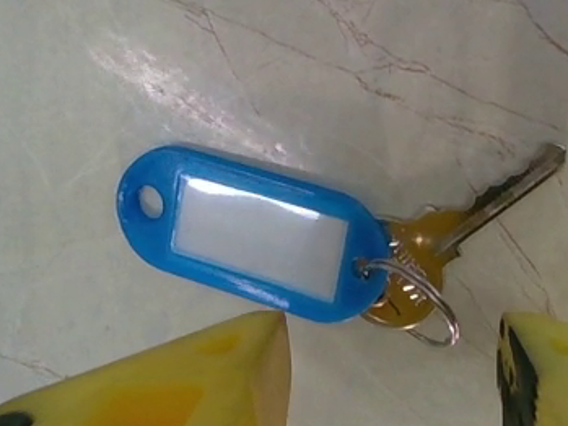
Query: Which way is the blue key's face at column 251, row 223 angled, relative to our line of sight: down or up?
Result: Down
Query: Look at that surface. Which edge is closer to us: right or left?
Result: Right
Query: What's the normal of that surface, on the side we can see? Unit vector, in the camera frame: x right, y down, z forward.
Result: x=-0.36, y=0.38, z=-0.85
